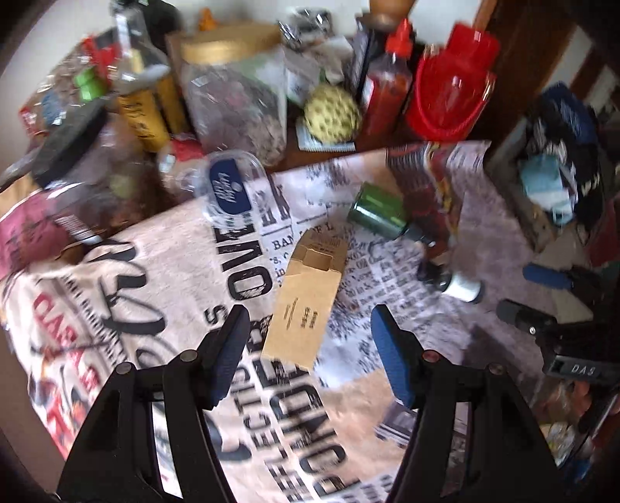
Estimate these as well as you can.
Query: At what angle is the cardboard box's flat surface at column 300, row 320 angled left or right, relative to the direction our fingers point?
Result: 1 degree left
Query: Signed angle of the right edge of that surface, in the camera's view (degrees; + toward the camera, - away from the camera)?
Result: 2
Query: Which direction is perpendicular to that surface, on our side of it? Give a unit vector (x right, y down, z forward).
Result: x=0.00, y=-0.15, z=-0.99
